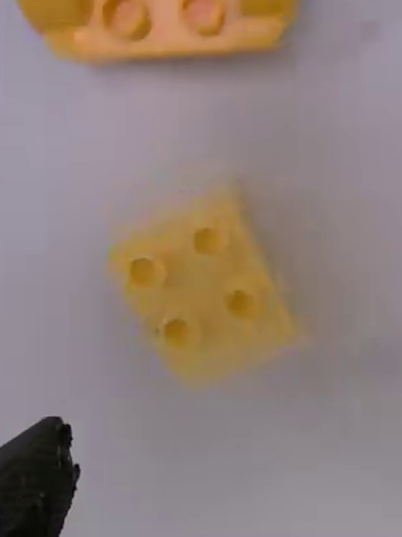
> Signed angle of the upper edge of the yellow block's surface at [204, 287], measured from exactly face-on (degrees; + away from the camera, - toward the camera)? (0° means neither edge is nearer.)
-18
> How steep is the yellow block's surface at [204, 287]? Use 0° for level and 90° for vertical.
3 degrees.
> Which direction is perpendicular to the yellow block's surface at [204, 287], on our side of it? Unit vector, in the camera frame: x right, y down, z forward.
(-0.07, 0.28, -0.96)
